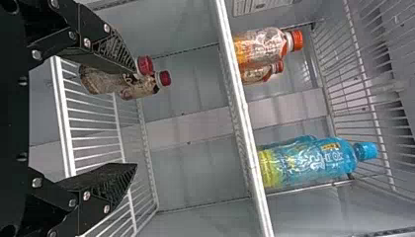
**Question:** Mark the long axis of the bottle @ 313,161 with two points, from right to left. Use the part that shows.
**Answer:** 377,150 and 260,170

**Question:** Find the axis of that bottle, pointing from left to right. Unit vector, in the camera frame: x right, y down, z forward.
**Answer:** [0.98, -0.18, -0.06]

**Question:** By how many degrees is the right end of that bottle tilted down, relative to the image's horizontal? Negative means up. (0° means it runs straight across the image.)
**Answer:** -10

